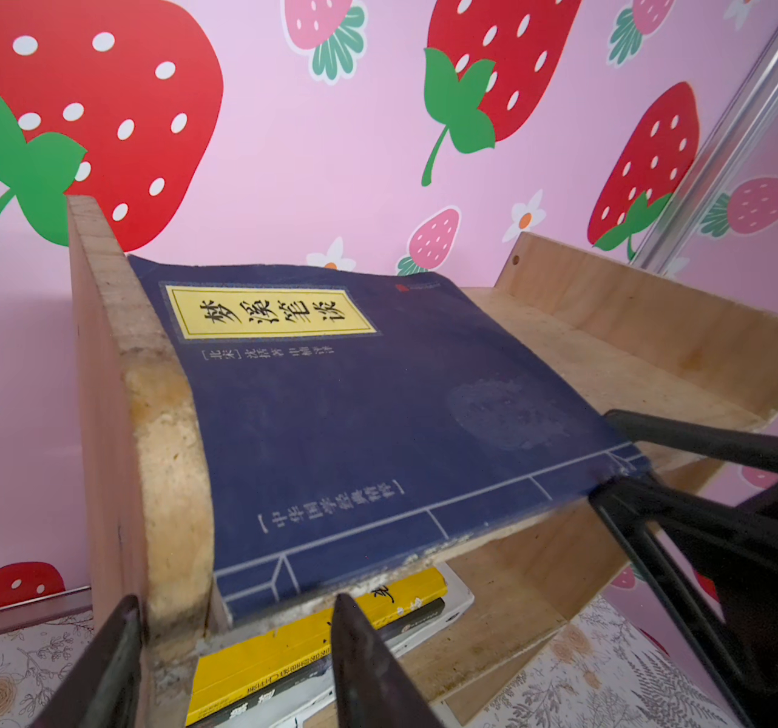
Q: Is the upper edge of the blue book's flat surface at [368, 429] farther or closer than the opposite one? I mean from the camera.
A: Farther.
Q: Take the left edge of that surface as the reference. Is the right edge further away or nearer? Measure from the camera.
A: Further away.
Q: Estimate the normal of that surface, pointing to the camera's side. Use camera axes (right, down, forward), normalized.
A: [0.43, -0.74, -0.52]
